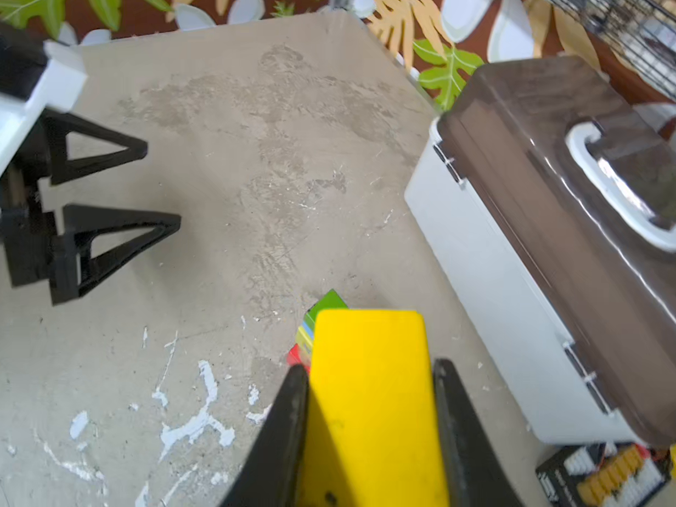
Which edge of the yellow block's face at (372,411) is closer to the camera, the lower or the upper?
lower
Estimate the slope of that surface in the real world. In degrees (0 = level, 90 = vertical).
17 deg
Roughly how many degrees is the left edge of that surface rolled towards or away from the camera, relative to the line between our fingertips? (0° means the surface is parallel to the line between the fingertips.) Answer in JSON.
{"direction": "towards", "degrees": 1}
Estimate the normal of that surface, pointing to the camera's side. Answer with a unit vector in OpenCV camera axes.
(-0.02, -0.61, -0.79)
